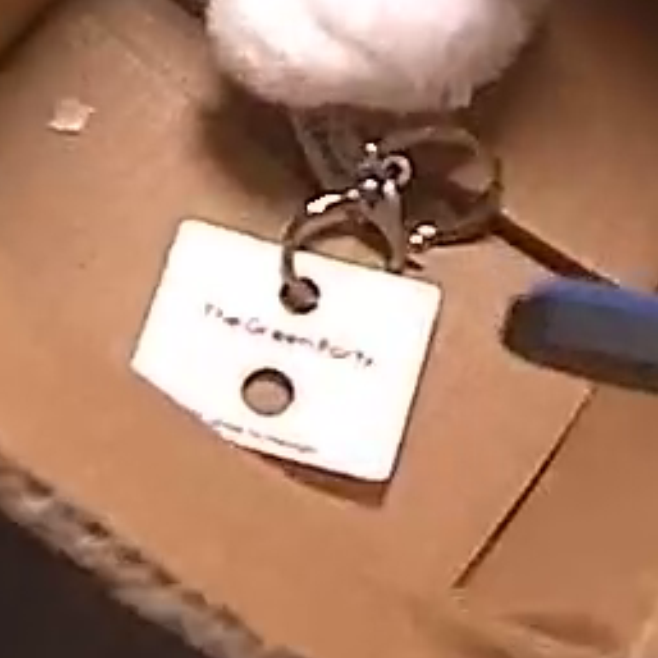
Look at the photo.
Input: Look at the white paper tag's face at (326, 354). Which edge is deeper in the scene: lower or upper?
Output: The upper edge.
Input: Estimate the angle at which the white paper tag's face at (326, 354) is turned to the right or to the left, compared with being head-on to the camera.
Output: To the right by 7 degrees.
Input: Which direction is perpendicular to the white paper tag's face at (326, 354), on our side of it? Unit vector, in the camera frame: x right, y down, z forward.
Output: (0.13, -0.16, -0.98)
